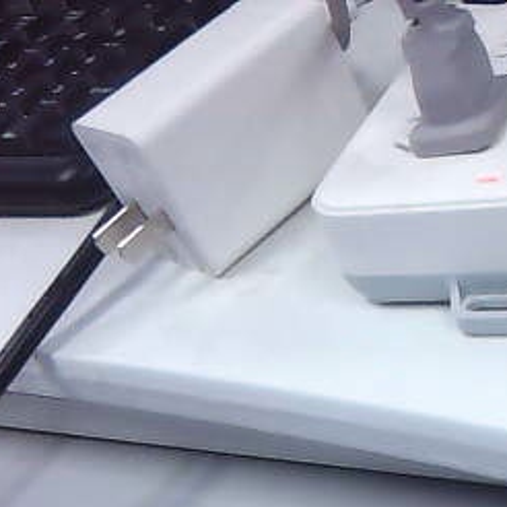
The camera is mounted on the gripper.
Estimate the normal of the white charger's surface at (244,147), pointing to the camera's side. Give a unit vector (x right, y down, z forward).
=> (0.52, 0.16, -0.84)
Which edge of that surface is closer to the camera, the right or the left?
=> left
